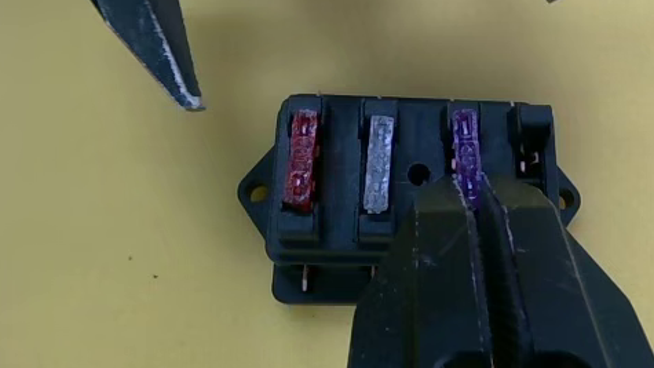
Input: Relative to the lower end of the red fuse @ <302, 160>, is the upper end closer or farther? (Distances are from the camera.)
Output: farther
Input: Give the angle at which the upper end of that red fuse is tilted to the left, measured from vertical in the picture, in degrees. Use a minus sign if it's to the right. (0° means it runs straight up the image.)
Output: -6
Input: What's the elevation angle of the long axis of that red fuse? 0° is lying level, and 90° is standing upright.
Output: 4 deg
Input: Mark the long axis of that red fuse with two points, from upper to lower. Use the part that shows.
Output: <307, 109> and <296, 212>
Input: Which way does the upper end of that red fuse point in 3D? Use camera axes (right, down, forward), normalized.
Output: [0.08, -0.96, 0.27]
